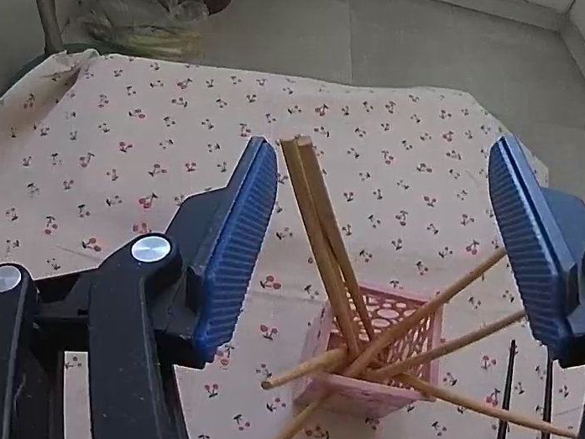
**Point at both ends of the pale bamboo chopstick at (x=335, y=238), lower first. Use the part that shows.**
(x=374, y=339) and (x=299, y=136)

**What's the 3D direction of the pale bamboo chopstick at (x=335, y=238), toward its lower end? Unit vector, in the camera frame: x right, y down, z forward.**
[0.28, 0.71, 0.65]

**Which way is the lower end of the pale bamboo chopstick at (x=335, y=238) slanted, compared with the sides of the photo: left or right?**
Right.

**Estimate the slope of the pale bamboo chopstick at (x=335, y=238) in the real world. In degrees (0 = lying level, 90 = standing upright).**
59°.

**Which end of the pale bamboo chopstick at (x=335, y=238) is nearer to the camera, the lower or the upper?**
Upper.

